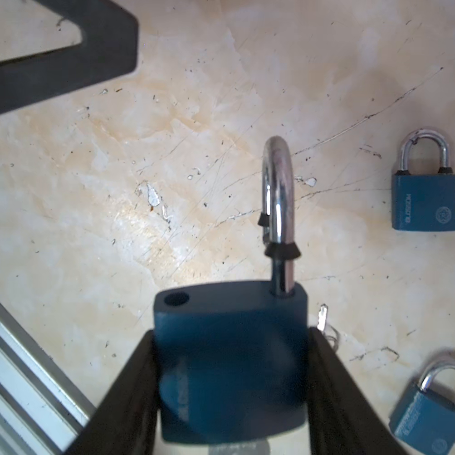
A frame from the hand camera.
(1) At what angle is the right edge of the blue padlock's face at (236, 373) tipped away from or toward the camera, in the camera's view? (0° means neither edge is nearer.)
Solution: 7° away.
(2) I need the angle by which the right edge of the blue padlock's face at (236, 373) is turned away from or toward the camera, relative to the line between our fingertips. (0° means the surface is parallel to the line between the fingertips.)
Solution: 4° away.
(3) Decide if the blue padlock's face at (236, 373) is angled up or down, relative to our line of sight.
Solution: Down.
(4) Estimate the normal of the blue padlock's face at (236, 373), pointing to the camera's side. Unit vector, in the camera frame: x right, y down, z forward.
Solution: [0.08, 0.23, -0.97]
